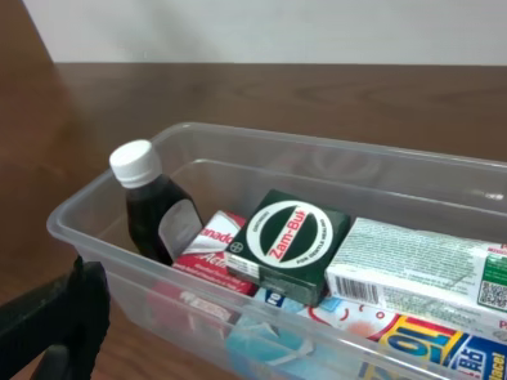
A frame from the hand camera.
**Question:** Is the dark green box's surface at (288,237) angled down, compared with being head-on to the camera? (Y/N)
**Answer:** N

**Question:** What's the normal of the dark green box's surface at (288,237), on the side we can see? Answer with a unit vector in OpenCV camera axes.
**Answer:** x=-0.15, y=-0.71, z=-0.68

